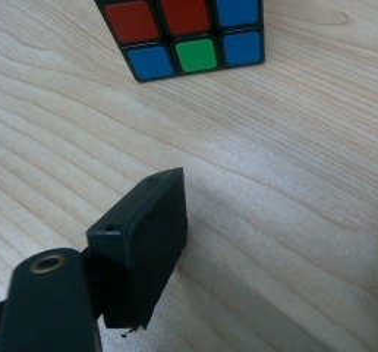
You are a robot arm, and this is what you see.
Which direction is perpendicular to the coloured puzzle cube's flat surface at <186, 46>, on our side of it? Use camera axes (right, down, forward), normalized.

(0.07, 0.84, -0.54)

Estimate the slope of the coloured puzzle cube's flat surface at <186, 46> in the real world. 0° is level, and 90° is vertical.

87 degrees

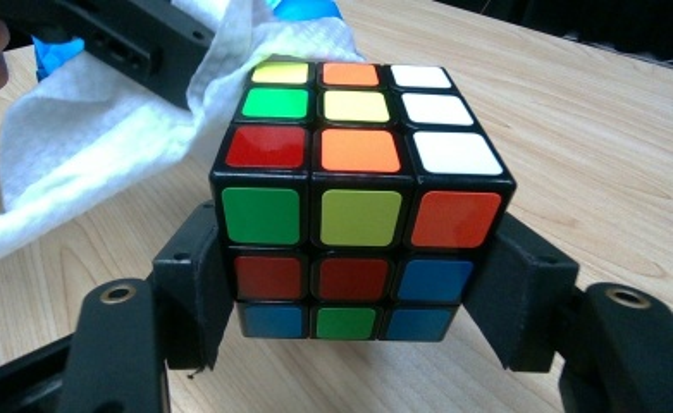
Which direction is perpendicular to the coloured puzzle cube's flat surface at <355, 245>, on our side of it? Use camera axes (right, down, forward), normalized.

(0.05, 0.61, -0.79)

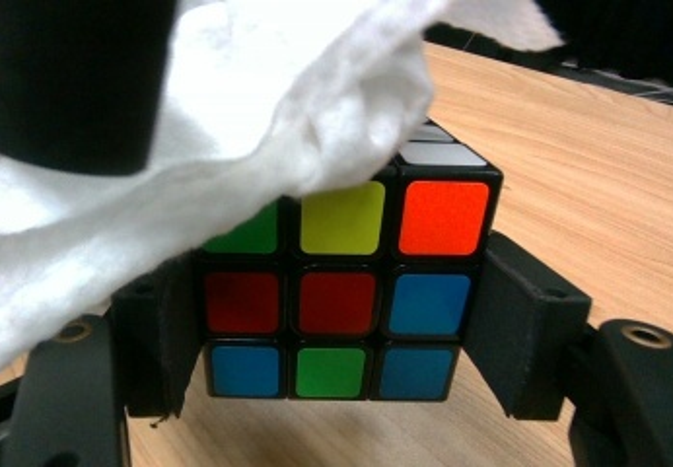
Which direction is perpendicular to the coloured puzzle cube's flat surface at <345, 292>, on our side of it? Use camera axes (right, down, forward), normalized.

(0.11, 0.38, -0.92)

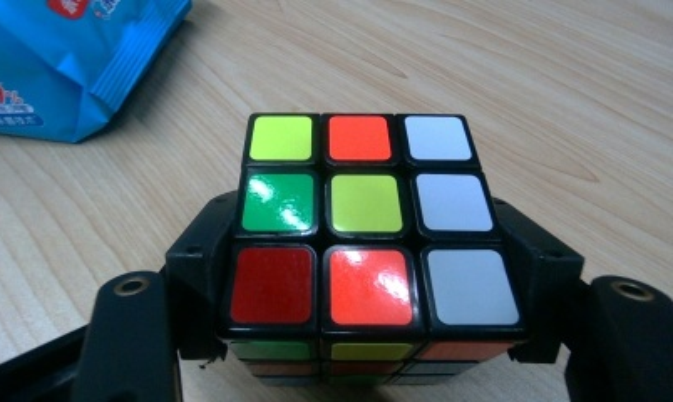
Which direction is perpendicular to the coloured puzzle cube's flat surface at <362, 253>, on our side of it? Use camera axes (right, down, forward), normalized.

(0.02, -0.55, -0.83)

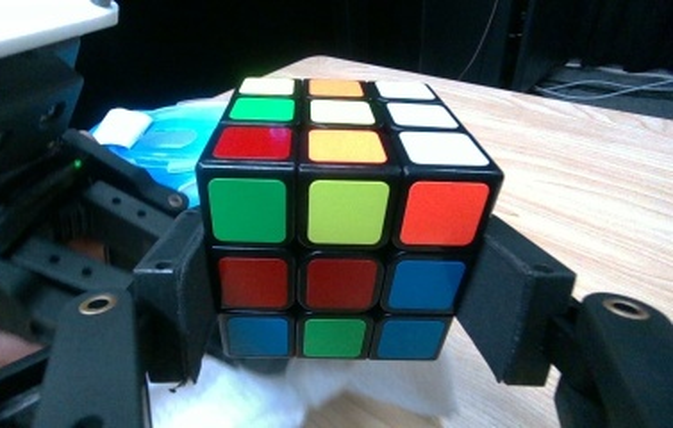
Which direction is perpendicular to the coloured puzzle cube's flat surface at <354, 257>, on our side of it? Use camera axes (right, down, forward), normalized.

(0.08, 0.51, -0.86)

